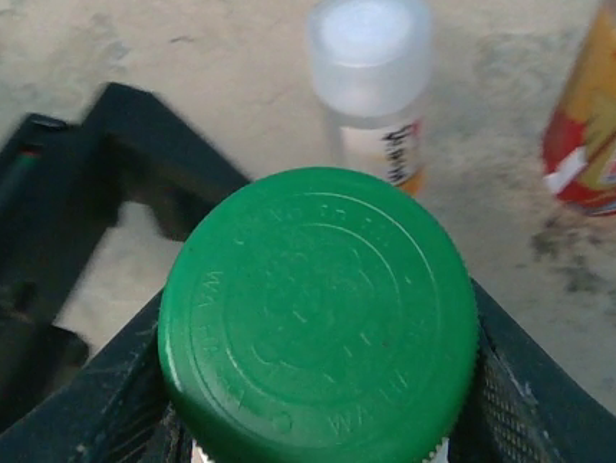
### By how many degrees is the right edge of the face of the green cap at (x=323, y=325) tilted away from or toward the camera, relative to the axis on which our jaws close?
Away from the camera by 2 degrees.

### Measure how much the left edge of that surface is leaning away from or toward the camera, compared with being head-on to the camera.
Toward the camera by 2 degrees.

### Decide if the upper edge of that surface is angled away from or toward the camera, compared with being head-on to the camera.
Away from the camera.

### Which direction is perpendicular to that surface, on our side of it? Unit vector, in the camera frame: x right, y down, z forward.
(0.01, -0.36, -0.93)

